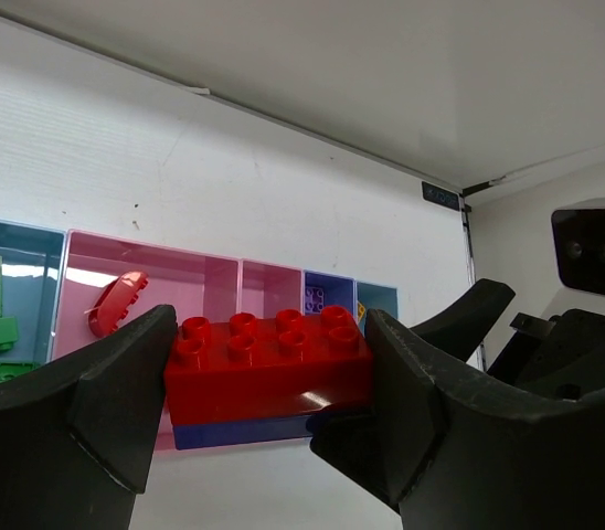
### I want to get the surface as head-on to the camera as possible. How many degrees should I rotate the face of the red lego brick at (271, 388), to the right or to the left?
turn it 3 degrees left

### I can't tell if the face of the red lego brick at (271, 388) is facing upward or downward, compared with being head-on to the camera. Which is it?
down

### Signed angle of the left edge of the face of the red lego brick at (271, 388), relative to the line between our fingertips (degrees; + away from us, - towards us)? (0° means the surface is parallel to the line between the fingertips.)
-4

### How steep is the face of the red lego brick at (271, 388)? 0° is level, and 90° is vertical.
43 degrees

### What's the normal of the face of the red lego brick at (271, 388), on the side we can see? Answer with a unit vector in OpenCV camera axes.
[0.11, 0.30, -0.95]

